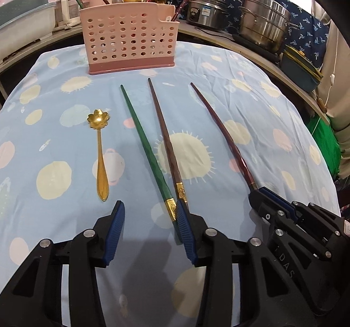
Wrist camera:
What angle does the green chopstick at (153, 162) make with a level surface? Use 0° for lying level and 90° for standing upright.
1 degree
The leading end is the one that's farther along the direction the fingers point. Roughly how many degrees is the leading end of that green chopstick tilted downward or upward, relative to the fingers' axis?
43 degrees upward
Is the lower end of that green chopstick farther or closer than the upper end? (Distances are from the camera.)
Closer
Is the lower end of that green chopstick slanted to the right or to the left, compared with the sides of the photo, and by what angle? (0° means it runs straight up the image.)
22 degrees to the right
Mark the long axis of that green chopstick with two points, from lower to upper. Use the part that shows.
(183, 239) and (121, 84)
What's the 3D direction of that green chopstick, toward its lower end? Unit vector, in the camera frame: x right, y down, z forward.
(0.39, 0.81, -0.44)
